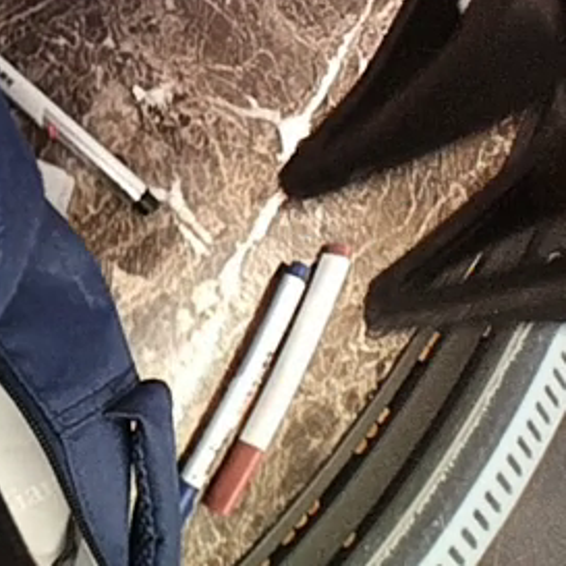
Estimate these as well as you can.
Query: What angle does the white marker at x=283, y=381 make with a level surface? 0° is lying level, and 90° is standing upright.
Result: 1°
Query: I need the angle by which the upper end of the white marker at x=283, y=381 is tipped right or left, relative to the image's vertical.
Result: 26° right
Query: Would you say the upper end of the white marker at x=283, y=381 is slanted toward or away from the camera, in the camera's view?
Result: Away
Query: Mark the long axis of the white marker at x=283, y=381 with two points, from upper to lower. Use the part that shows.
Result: x=341, y=245 and x=214, y=511
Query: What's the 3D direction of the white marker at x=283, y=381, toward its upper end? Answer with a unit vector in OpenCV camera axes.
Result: x=0.38, y=-0.89, z=0.27
